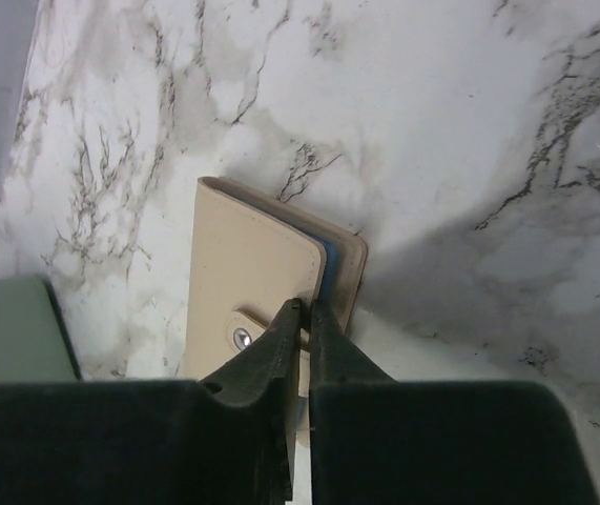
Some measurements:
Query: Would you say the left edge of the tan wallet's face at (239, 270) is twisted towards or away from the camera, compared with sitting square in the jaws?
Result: away
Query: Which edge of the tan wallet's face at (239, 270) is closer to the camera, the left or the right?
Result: right
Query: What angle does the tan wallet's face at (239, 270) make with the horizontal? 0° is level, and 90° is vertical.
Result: 3°
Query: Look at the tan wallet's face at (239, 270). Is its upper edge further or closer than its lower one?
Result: closer
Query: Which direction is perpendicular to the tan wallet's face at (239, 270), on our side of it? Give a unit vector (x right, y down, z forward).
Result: (-0.68, 0.22, -0.70)
